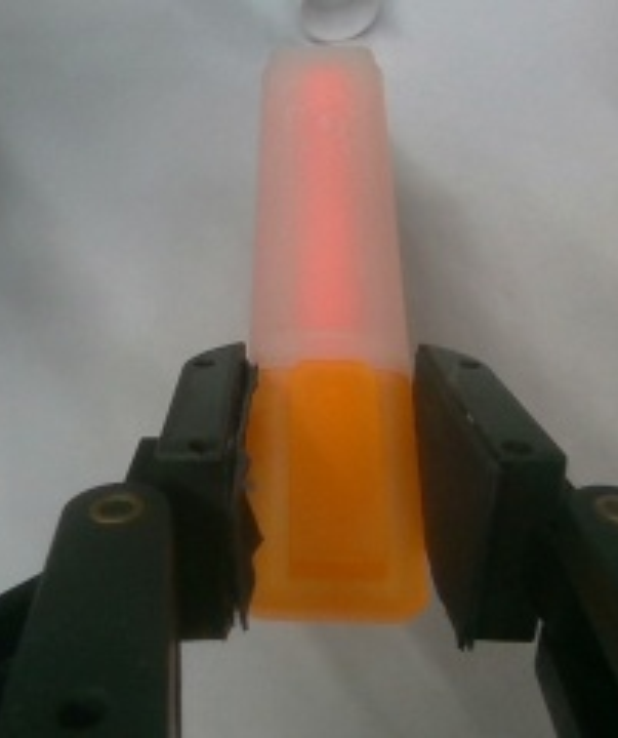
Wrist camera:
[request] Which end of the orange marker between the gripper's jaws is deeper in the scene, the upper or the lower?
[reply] the upper end
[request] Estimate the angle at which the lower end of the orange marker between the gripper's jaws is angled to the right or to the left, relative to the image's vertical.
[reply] 3° to the right
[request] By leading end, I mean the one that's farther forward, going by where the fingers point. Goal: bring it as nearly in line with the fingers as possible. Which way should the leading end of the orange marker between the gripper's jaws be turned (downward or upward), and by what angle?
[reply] turn it 42° downward
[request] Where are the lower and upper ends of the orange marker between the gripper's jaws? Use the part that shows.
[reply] (x=347, y=620) and (x=315, y=47)
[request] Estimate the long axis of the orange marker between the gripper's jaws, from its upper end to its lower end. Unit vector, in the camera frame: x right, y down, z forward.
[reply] (0.03, 0.87, -0.50)
